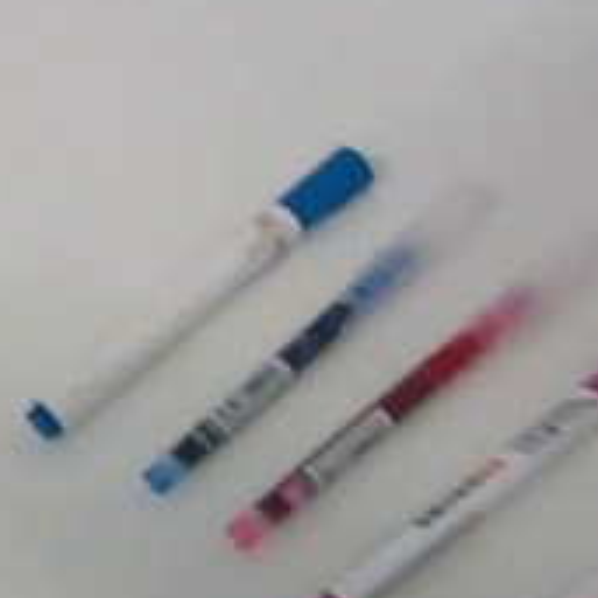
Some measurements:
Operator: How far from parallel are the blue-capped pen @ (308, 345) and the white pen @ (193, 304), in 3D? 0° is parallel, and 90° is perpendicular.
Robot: 5 degrees
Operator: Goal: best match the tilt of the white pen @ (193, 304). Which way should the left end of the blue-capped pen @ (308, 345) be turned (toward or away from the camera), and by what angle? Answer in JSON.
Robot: {"turn": "away", "degrees": 5}
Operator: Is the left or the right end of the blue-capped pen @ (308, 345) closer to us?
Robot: Left
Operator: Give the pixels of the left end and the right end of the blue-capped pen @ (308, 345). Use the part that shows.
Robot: (152, 487) and (485, 185)
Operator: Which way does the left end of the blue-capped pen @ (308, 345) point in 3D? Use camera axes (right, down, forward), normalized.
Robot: [-0.63, 0.63, -0.46]
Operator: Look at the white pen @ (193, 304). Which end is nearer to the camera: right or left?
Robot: Left
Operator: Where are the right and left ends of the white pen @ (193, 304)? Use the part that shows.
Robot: (362, 156) and (41, 438)
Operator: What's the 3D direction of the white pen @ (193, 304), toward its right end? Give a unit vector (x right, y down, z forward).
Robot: [0.67, -0.64, 0.37]
